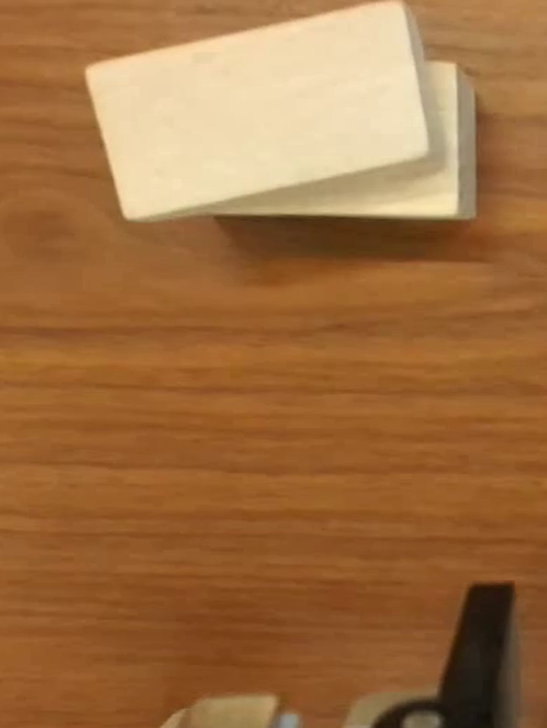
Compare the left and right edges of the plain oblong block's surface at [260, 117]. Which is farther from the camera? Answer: left
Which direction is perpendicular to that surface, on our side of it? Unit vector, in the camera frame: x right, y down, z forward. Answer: [-0.34, 0.11, -0.93]
